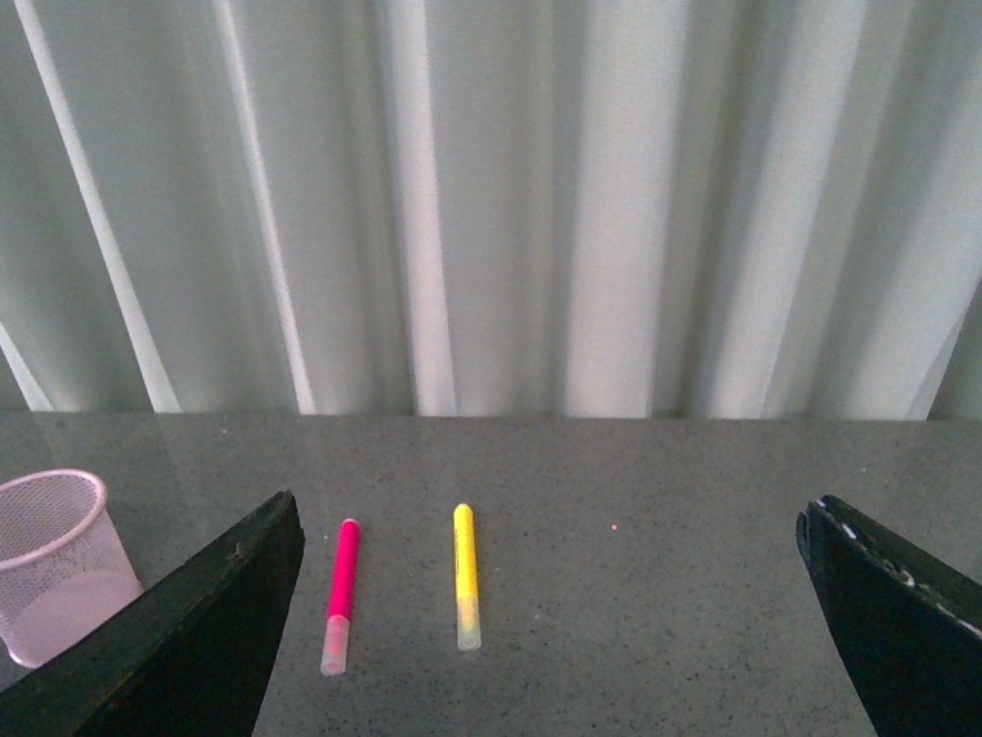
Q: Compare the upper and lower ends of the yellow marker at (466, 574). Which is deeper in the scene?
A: the upper end
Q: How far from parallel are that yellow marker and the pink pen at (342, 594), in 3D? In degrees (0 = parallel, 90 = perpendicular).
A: 2°
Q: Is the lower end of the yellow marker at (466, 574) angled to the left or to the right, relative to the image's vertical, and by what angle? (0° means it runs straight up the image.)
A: to the right by 3°
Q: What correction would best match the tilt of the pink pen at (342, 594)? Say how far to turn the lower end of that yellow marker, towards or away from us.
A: turn it away from us by 1°
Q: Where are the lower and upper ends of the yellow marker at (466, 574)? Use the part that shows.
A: (469, 650) and (462, 504)
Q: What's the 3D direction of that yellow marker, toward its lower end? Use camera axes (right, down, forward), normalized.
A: x=0.07, y=0.49, z=-0.87
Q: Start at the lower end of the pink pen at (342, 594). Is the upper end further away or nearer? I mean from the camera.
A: further away
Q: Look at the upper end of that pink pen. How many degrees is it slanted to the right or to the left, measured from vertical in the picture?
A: to the right by 7°
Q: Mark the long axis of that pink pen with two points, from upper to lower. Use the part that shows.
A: (351, 519) and (332, 675)
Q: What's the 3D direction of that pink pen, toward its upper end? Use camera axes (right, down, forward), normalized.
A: x=-0.10, y=-0.51, z=0.85
